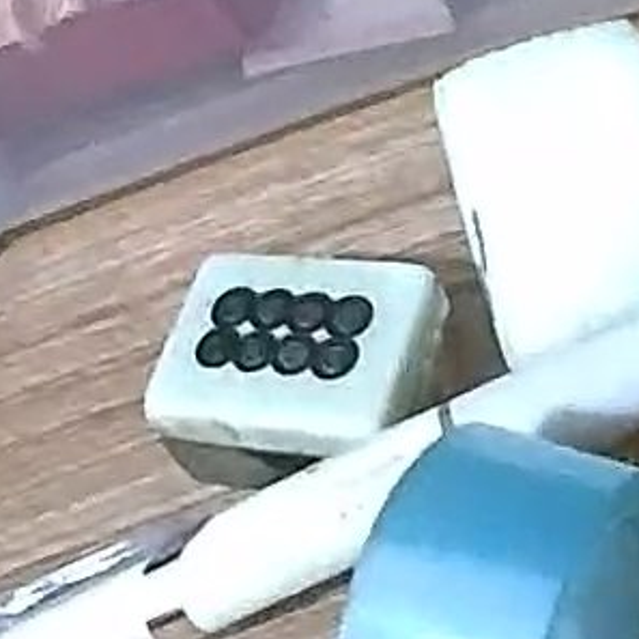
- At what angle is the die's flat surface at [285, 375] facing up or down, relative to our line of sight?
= Up by 34°
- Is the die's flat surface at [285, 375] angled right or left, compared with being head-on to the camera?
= Left
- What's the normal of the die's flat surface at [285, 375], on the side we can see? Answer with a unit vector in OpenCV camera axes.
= [-0.34, -0.56, -0.76]
